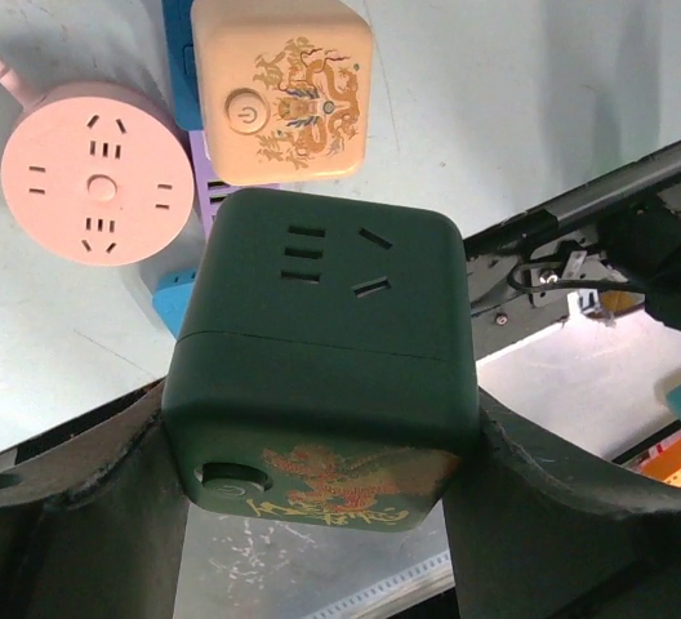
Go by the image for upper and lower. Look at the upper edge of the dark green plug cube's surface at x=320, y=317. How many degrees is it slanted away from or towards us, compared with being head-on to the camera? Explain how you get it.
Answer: Normal (right, down, forward): [0.11, -0.56, -0.82]
Result: 33 degrees away from us
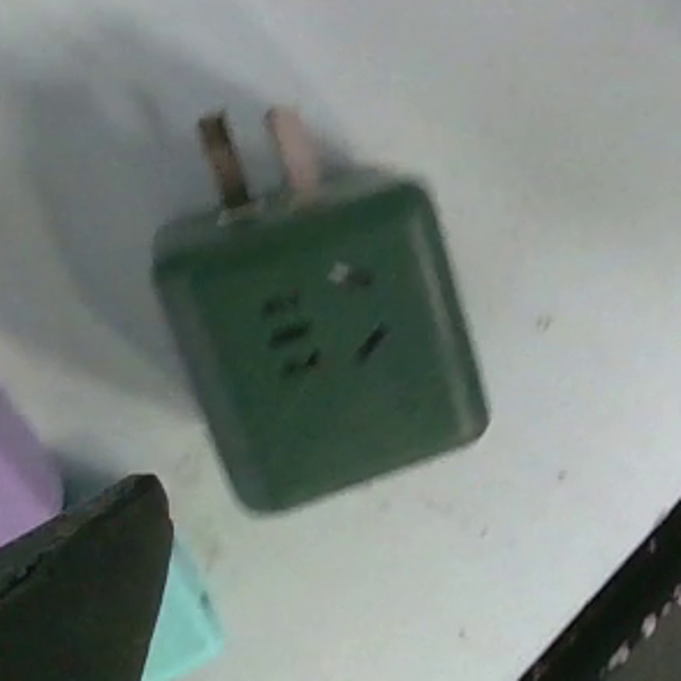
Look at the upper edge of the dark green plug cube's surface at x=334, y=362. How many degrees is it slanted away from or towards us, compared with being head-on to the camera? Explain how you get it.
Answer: Normal (right, down, forward): [0.13, 0.25, -0.96]
Result: 16 degrees towards us
